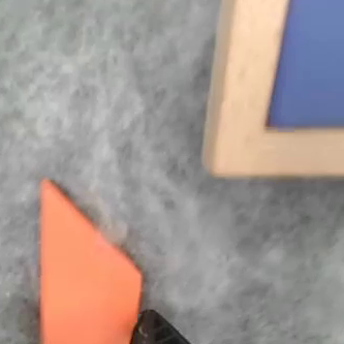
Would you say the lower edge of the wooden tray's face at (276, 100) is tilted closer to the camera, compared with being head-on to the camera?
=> no
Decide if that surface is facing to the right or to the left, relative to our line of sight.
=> to the right
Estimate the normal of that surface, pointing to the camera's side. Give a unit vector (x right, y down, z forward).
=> (0.24, 0.27, -0.93)
